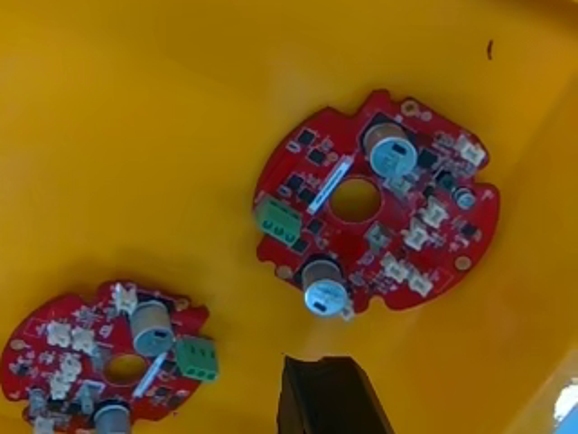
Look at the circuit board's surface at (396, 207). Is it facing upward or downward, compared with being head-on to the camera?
Down.
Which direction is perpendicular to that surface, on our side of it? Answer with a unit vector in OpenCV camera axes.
x=0.06, y=0.49, z=-0.87
